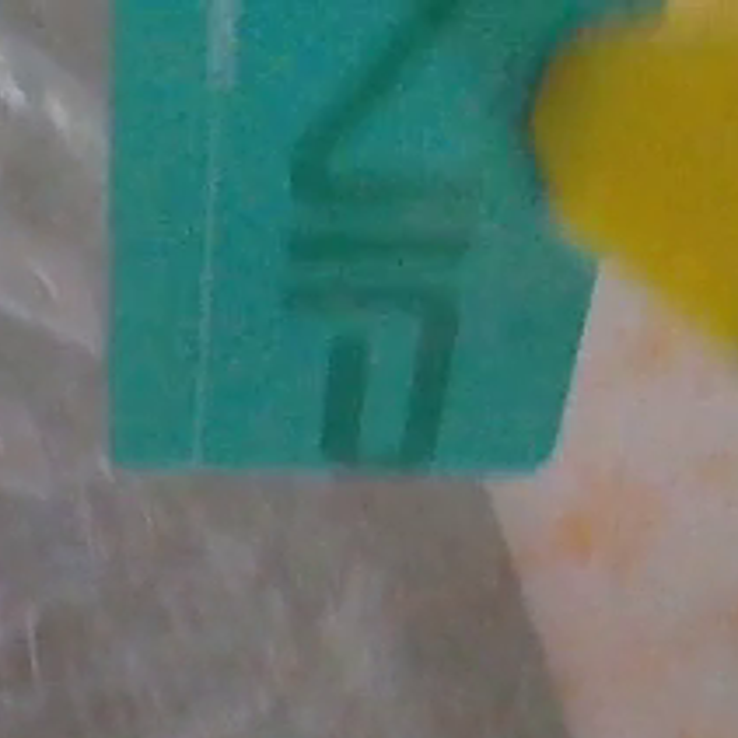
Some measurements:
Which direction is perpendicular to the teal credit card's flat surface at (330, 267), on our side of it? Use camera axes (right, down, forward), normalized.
x=0.02, y=0.36, z=-0.93
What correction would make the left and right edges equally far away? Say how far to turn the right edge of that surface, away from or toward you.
0°
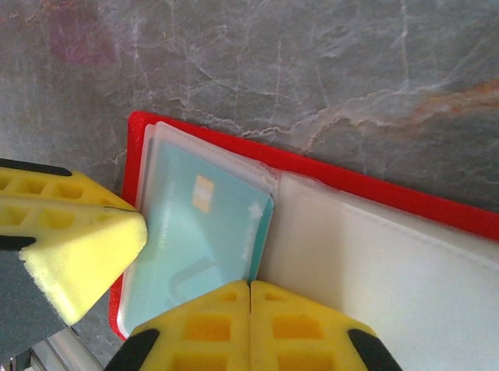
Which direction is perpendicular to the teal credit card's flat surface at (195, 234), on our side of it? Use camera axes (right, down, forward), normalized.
x=-0.61, y=0.09, z=-0.79
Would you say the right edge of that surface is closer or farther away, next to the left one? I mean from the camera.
closer
